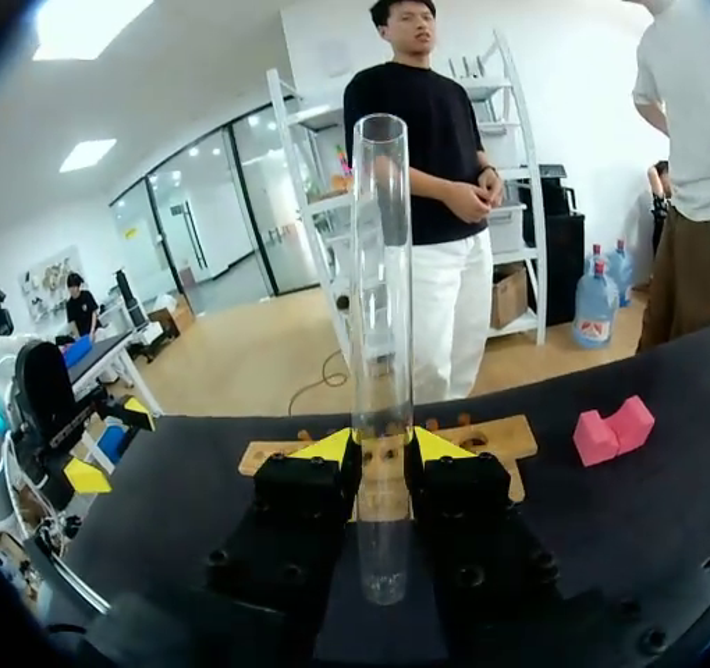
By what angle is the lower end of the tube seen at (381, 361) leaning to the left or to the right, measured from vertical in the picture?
1 degree to the right
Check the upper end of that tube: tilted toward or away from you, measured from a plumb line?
away from me
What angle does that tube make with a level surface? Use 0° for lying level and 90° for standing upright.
53 degrees
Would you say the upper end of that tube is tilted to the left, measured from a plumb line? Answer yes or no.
no
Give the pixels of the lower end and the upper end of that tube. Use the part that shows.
(389, 604) and (379, 114)
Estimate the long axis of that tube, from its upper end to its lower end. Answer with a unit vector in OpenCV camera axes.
[0.01, 1.00, -0.09]
